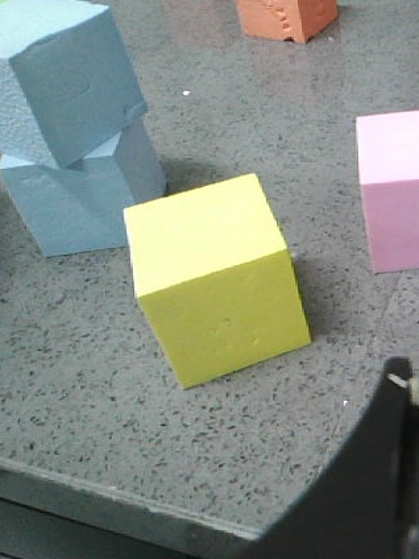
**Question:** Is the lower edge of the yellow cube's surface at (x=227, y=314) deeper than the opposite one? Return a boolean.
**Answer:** true

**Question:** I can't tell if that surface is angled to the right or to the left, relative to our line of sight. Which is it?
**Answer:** right

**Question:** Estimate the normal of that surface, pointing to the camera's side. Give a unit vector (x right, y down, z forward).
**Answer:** [0.17, 0.64, -0.75]

